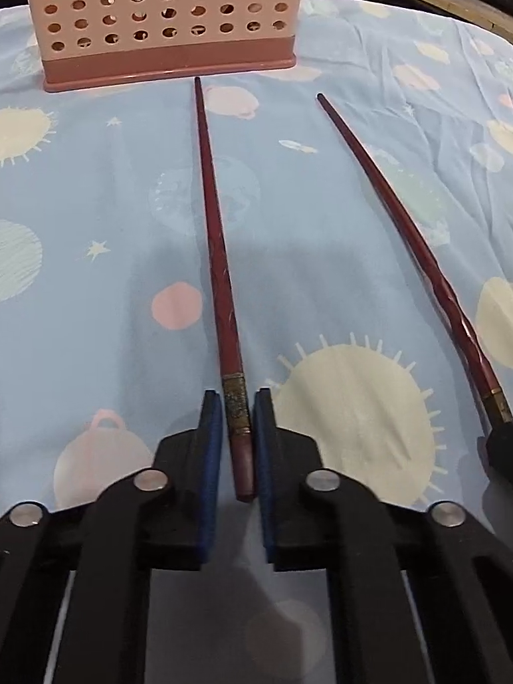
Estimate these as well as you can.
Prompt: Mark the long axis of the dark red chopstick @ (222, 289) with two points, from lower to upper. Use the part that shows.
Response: (250, 501) and (197, 77)

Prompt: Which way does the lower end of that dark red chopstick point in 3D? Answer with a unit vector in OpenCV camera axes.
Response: (0.15, 0.89, -0.44)

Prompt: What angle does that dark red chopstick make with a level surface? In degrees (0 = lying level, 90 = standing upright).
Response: 1°

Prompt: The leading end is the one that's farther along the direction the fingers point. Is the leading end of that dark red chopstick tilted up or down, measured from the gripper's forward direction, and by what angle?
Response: up by 41°

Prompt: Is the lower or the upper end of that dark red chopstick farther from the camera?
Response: the upper end

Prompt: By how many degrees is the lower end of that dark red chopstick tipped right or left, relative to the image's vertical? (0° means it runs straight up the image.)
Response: right by 7°

